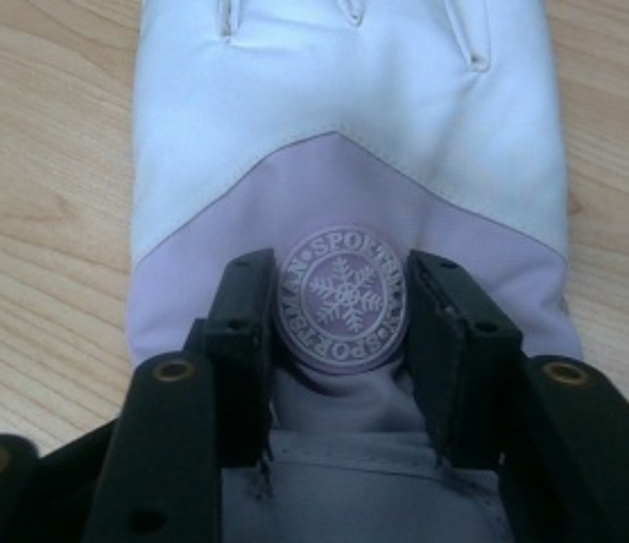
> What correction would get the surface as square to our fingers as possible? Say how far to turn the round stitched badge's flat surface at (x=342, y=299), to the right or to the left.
turn it 1° right
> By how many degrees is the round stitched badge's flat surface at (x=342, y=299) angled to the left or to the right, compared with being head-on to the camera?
6° right
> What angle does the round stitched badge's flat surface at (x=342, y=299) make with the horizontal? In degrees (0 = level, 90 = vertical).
9°
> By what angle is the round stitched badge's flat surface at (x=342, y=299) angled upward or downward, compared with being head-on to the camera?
11° up
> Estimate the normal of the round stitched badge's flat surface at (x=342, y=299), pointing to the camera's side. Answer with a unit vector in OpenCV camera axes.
(0.04, -0.24, -0.97)
